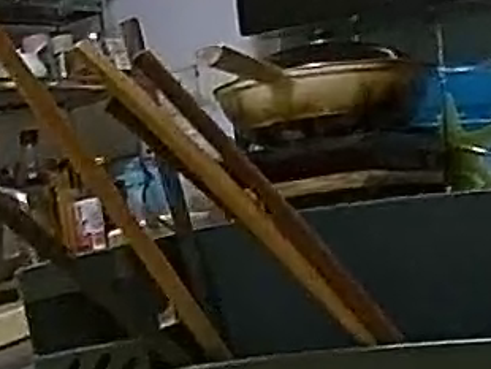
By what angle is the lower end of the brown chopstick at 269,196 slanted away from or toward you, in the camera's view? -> toward me by 7 deg
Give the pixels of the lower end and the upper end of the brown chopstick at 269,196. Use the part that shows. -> 398,345 and 138,55
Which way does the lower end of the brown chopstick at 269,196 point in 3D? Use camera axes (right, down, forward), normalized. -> (0.65, 0.75, -0.14)
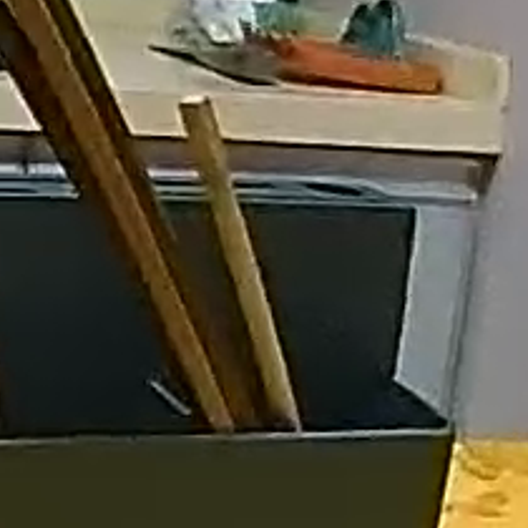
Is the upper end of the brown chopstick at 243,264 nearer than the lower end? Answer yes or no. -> yes
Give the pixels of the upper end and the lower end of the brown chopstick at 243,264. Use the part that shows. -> 191,97 and 289,432
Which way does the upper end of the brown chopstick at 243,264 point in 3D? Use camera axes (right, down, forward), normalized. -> (-0.24, -0.84, -0.49)
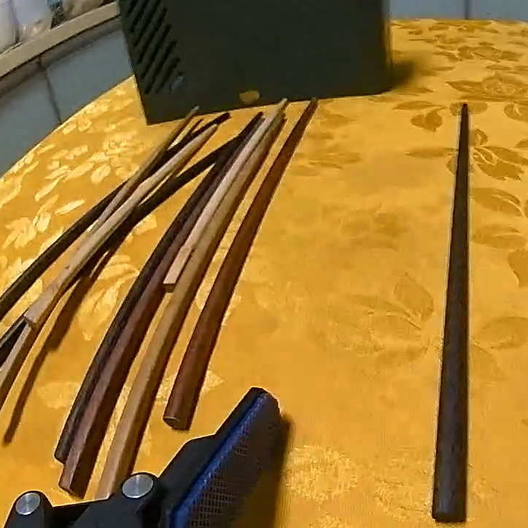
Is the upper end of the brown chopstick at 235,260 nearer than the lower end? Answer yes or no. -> no
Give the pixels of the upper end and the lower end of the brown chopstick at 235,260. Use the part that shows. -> 316,99 and 175,428
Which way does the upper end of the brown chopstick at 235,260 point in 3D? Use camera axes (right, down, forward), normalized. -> (0.24, -0.64, 0.73)
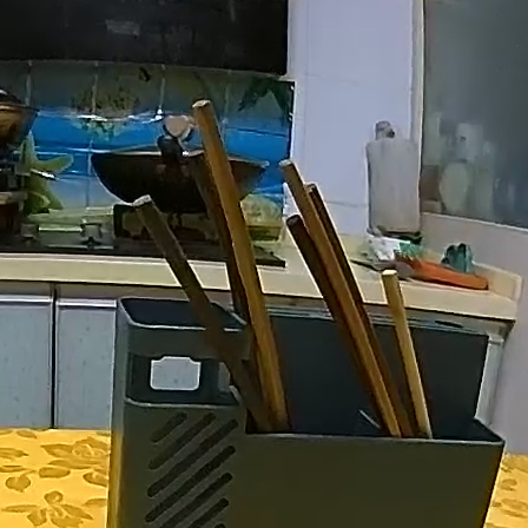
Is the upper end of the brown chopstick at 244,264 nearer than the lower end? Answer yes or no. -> yes
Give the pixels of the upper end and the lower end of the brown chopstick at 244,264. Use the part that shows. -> 198,100 and 282,431
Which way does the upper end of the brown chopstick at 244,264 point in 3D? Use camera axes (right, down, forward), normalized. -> (-0.19, -0.88, -0.43)
